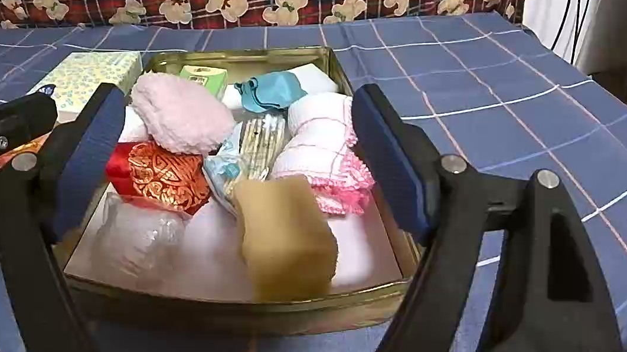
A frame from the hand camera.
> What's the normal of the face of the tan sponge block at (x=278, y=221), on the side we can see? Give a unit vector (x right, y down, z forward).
x=0.01, y=-0.75, z=-0.66
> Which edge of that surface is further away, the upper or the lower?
upper
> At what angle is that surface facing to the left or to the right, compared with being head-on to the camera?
left by 2°
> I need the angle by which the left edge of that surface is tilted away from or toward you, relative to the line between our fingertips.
away by 5°
